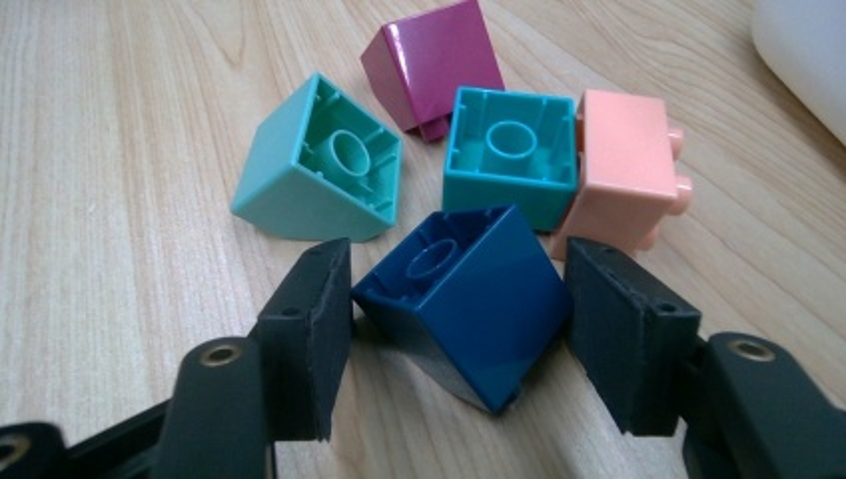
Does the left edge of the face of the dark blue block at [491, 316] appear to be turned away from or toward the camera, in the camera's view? Toward the camera
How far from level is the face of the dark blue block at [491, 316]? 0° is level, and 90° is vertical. 45 degrees
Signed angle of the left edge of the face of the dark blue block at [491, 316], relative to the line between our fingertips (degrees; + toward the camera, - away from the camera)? 32
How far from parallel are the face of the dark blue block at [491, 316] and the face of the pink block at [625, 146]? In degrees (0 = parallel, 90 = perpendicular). 44 degrees
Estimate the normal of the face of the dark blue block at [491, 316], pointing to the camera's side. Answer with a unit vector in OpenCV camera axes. (0.54, 0.02, -0.84)
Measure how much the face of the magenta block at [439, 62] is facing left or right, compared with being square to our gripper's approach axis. 18 degrees right
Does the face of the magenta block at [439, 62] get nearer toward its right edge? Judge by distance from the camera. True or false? False
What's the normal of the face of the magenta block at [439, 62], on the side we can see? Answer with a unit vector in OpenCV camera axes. (0.32, 0.12, -0.94)
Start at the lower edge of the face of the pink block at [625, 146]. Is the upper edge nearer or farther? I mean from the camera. Farther
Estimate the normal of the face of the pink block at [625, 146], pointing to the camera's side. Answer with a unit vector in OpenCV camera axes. (-0.02, -0.49, -0.87)
